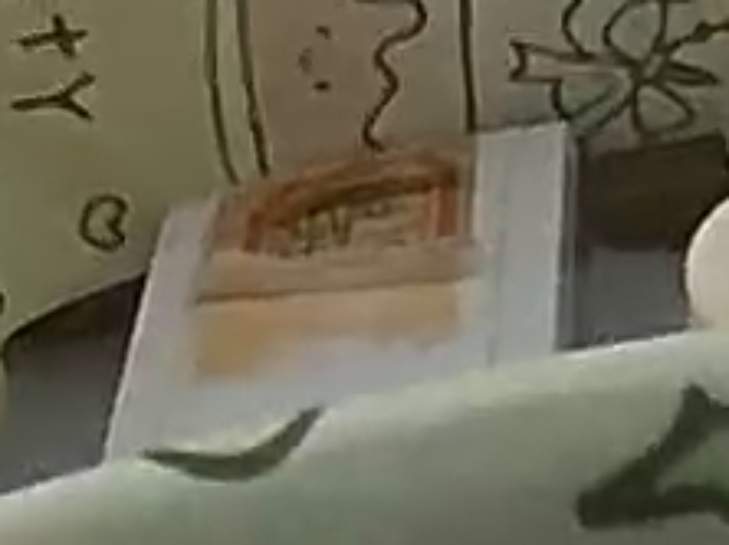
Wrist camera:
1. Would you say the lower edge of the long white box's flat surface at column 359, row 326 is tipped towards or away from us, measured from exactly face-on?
Towards
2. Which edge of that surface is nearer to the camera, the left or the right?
Right
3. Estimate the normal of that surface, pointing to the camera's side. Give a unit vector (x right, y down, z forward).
(-0.26, -0.79, -0.56)
